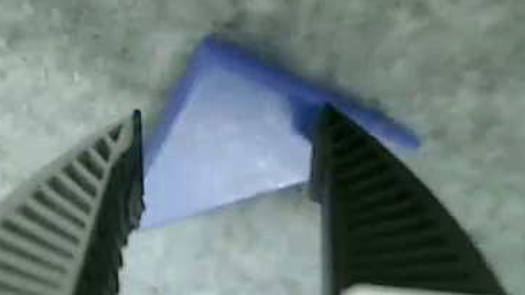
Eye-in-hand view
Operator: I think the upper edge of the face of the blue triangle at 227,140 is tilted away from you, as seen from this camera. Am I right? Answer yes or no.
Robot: No.
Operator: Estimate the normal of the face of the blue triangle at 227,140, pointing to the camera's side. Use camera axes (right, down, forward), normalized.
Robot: [0.04, 0.37, -0.93]
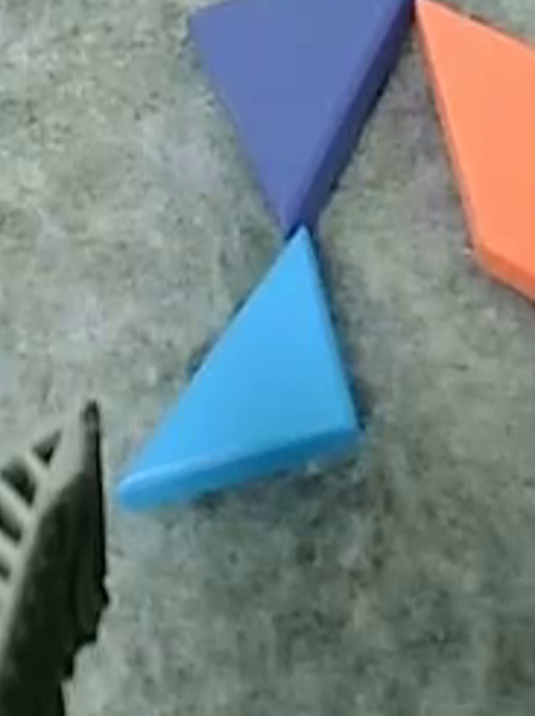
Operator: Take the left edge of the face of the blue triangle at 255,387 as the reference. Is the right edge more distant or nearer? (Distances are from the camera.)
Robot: Nearer.
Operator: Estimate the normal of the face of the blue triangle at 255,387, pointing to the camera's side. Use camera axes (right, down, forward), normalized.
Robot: [-0.22, -0.44, -0.87]
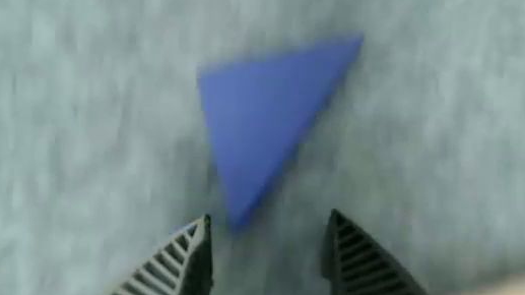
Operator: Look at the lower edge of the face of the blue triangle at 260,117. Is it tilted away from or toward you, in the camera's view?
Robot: Toward.
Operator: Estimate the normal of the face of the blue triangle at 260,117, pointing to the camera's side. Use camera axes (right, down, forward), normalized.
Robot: [-0.06, -0.12, -0.99]
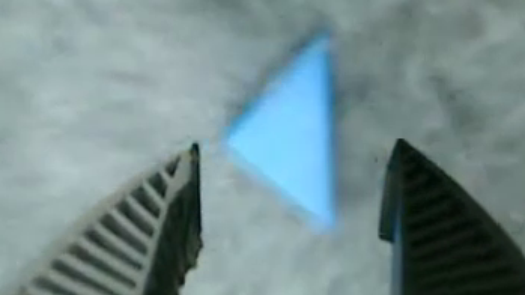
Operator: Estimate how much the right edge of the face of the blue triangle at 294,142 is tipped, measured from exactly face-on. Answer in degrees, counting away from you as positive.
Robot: -2
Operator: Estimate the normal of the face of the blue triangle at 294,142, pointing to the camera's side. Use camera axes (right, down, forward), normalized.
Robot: [-0.08, 0.43, -0.90]
